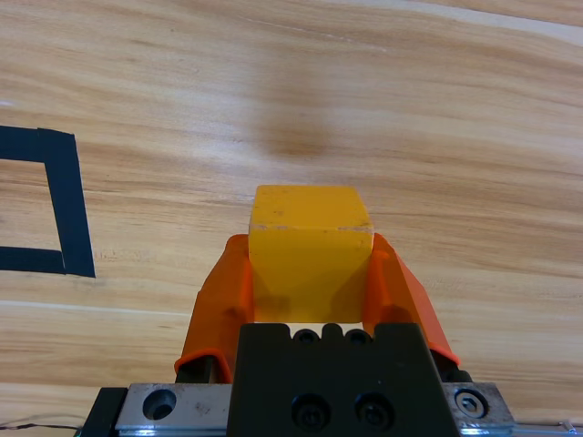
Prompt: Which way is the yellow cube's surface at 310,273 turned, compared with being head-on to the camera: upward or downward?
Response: down

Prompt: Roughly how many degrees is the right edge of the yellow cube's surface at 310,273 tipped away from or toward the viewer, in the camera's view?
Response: away by 4°

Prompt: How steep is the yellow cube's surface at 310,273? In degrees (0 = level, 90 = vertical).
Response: 2°

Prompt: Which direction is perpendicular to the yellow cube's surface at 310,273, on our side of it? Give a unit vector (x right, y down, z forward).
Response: (0.01, 0.44, -0.90)

